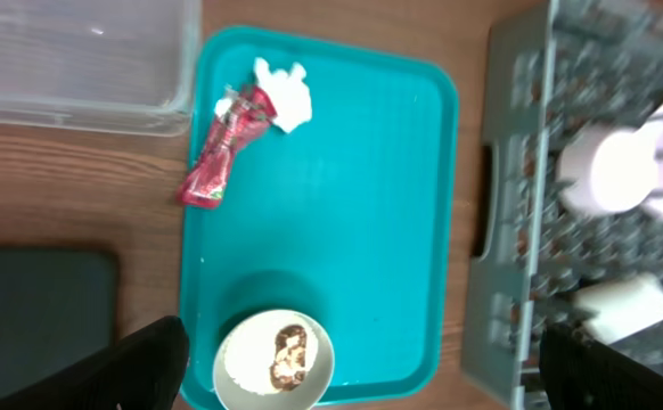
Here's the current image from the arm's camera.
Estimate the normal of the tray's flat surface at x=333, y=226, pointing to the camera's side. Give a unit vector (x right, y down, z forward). [0.23, 0.03, -0.97]
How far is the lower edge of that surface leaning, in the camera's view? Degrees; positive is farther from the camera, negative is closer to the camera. 5
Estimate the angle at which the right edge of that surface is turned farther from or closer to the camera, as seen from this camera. Farther from the camera by 13°.
